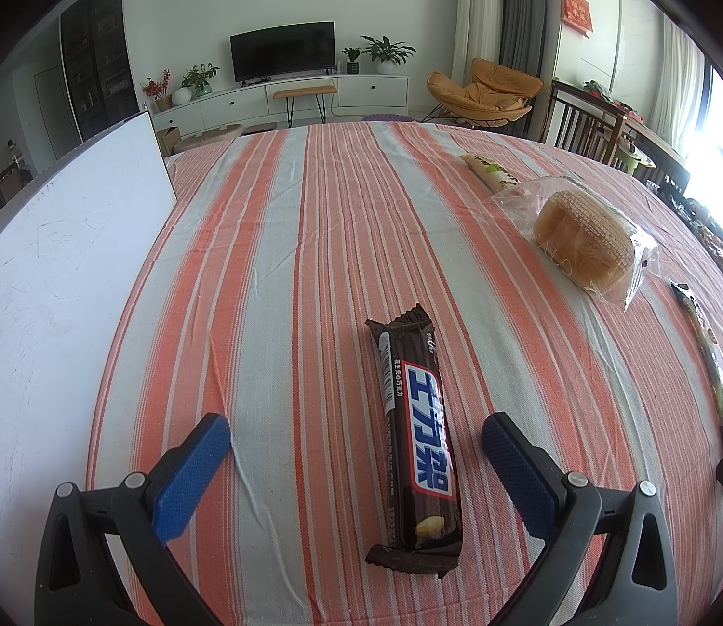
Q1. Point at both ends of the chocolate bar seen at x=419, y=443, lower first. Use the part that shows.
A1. x=427, y=578 and x=402, y=306

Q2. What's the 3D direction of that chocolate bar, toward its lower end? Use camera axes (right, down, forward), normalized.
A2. [0.04, 0.79, -0.61]

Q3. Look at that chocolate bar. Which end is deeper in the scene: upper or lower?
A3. upper

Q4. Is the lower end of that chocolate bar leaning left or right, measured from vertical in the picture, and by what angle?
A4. 5° right

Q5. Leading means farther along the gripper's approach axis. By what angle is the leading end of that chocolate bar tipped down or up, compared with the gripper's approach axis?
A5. 40° up

